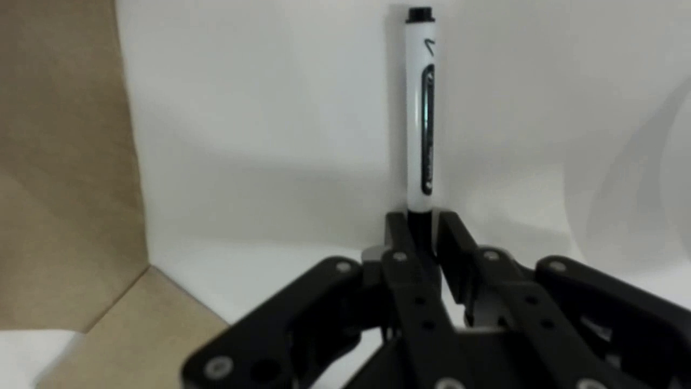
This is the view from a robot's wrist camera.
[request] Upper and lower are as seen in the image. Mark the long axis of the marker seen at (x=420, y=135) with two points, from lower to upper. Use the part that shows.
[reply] (x=419, y=251) and (x=420, y=7)
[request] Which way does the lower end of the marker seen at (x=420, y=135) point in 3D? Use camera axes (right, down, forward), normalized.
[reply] [0.06, 0.94, 0.34]
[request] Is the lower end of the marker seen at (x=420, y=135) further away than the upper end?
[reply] Yep.
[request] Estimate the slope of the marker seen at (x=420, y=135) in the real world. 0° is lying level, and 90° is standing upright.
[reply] 0°.
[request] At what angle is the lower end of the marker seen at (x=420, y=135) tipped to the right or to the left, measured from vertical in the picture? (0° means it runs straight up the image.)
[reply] 0°.
